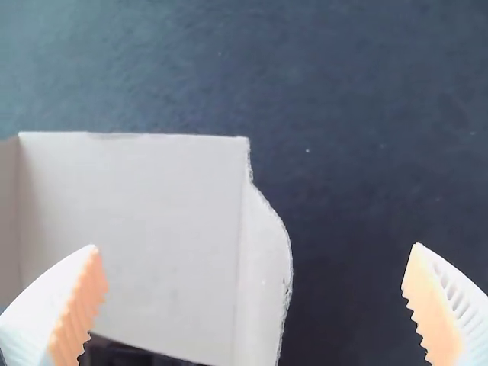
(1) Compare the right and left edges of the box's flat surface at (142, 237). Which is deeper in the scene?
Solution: the left edge
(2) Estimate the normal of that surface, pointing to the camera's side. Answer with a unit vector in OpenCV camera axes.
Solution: x=-0.27, y=0.06, z=-0.96
